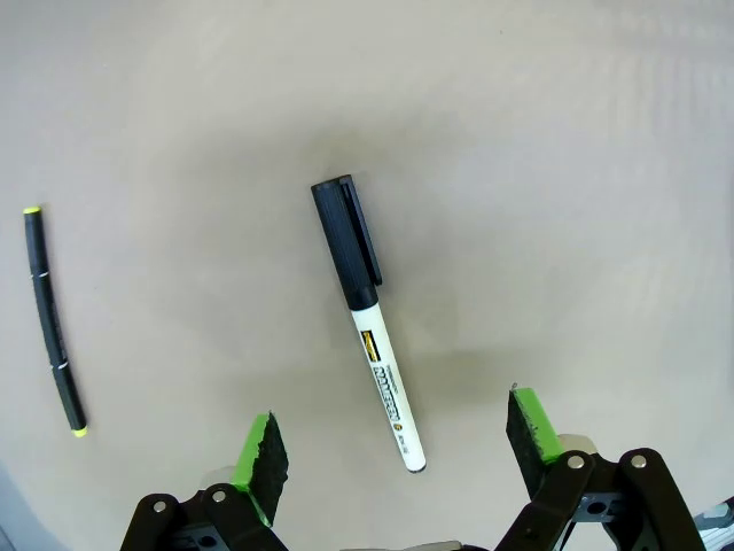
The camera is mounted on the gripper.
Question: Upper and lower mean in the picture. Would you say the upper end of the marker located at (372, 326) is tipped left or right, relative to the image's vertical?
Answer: Left.

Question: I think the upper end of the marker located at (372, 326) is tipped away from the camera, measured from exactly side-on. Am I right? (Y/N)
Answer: N

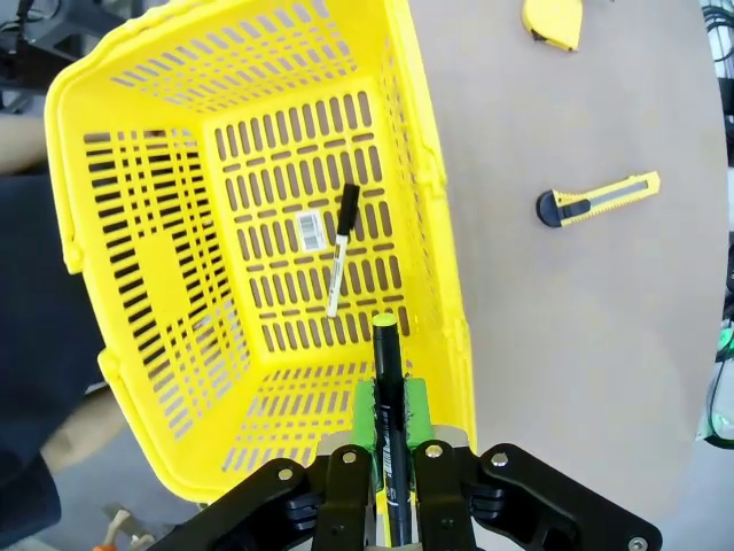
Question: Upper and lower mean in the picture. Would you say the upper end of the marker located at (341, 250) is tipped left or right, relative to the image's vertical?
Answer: Right.

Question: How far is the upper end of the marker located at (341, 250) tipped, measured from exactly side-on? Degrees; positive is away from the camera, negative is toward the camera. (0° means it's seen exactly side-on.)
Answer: -17

